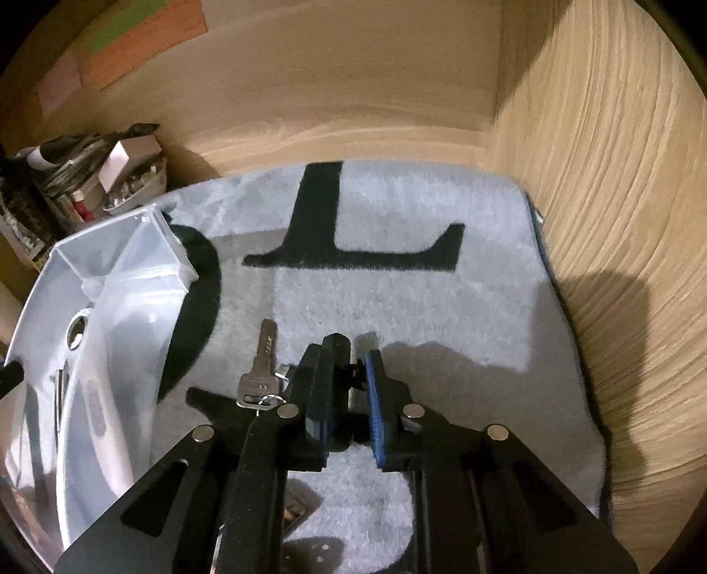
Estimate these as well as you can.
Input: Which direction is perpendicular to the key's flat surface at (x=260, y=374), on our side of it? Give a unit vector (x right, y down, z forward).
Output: (-0.06, -0.62, -0.79)
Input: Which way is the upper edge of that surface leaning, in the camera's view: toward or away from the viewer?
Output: Away from the viewer.
